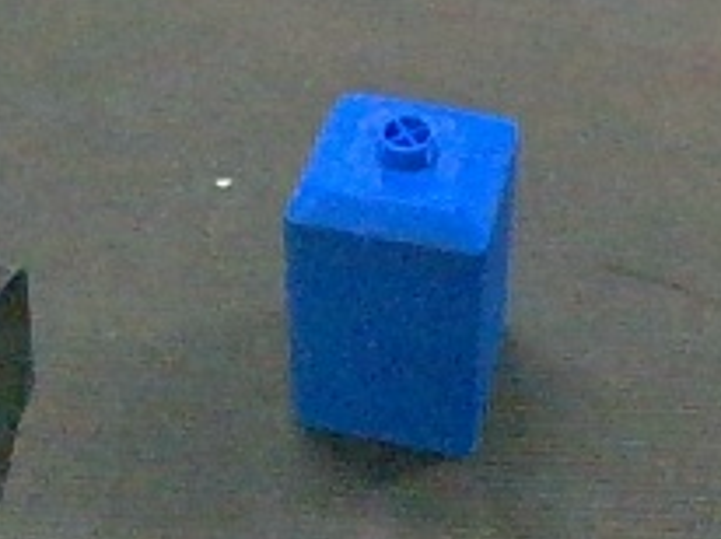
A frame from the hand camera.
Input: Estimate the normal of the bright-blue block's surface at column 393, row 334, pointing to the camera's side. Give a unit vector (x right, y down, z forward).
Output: (-0.25, 0.68, -0.69)
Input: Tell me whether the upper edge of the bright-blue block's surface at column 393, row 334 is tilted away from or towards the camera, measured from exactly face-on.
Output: towards the camera
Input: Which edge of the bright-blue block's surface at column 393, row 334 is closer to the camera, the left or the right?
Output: the right edge
